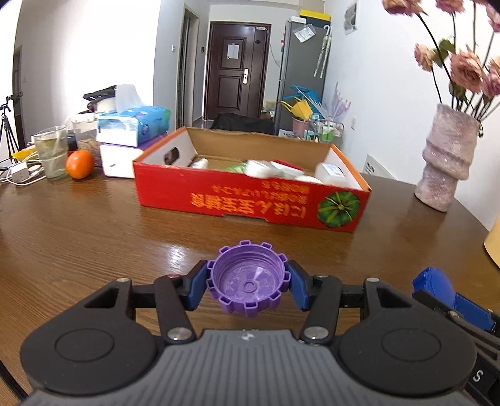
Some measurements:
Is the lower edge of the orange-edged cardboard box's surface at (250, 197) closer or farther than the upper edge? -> farther
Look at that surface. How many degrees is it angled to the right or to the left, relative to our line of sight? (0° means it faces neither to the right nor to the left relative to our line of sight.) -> left by 6°
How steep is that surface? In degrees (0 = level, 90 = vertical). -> 87°
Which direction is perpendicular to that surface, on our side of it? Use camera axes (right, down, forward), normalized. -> x=-0.08, y=0.54, z=-0.84
